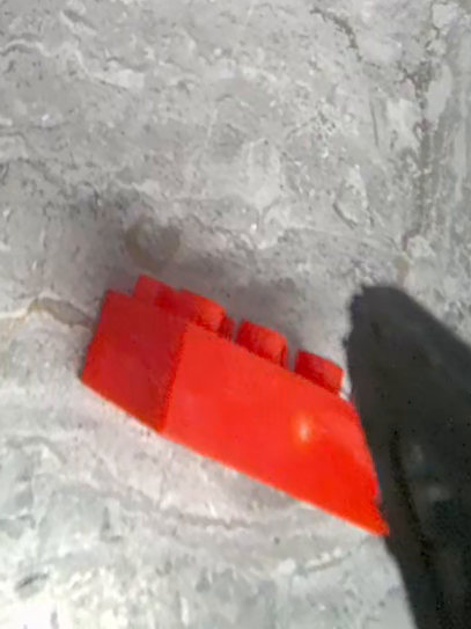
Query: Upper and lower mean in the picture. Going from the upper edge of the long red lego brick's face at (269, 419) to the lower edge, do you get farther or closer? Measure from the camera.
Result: farther
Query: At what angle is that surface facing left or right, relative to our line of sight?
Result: right by 39 degrees
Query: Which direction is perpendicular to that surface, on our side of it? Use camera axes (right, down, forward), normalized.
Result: (0.59, 0.19, -0.78)
